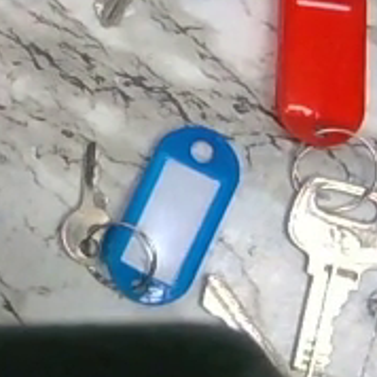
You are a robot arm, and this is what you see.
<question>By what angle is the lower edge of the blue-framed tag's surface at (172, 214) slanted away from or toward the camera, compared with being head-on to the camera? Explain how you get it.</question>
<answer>Normal (right, down, forward): [0.24, -0.11, -0.96]
Result: toward by 5°</answer>
